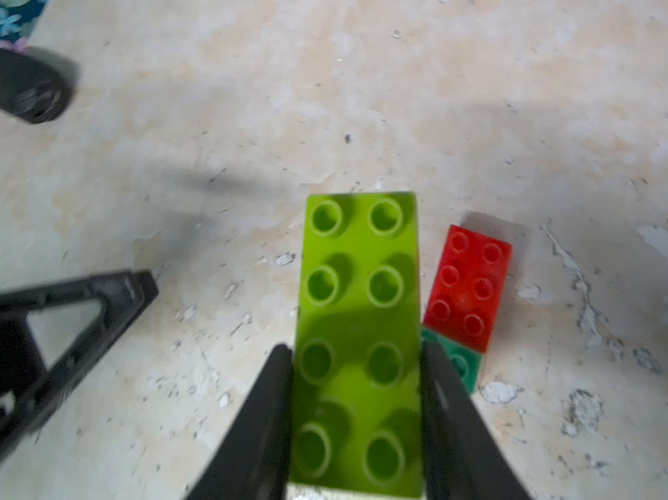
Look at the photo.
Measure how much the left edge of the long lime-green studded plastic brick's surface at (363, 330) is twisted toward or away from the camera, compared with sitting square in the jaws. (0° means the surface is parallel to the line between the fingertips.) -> 9° away from the camera
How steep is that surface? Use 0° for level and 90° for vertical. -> 13°
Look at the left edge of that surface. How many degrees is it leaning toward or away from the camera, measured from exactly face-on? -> 7° away from the camera
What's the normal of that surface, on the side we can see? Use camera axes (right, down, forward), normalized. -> [-0.19, -0.17, -0.97]
